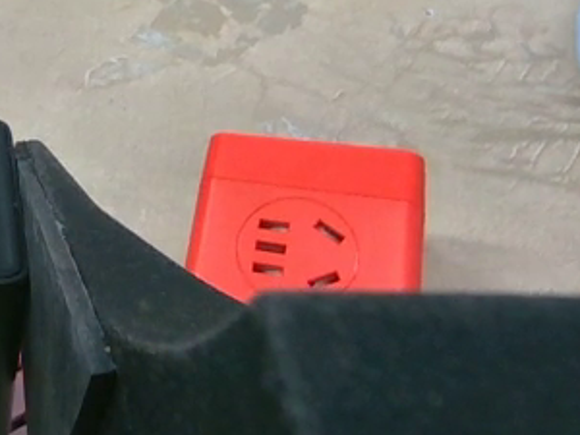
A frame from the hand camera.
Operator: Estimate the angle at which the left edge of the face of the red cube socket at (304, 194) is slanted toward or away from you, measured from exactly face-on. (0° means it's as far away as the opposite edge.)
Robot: 4 deg away
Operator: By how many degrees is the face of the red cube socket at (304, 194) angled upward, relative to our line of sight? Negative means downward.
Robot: 25
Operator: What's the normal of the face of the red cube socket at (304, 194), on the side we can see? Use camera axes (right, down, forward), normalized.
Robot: [-0.08, -0.40, -0.91]
